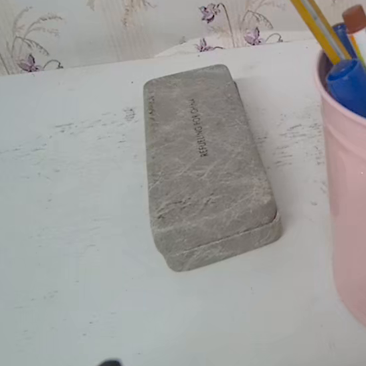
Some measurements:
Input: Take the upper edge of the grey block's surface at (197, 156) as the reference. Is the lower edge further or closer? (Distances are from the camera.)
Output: Closer.
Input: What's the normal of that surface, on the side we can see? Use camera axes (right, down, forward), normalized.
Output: x=-0.23, y=-0.74, z=-0.63
